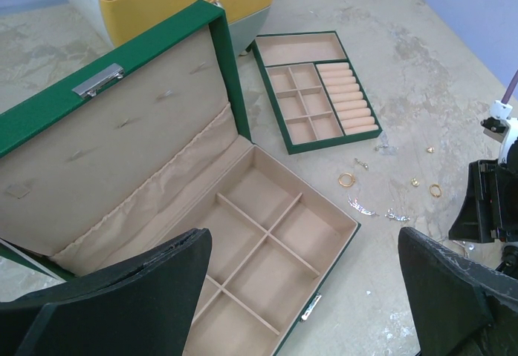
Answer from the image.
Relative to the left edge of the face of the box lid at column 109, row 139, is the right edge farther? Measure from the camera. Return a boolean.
true

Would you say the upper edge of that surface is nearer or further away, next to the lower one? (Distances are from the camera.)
nearer

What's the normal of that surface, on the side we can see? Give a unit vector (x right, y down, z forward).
x=0.81, y=0.44, z=-0.39

